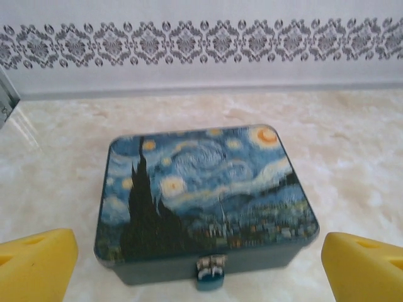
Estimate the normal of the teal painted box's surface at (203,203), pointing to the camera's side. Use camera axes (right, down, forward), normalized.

[0.01, -0.65, -0.76]

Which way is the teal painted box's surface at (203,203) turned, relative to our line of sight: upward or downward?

Up.

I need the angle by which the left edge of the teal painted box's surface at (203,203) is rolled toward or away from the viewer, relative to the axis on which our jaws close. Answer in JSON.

{"direction": "none", "degrees": 0}

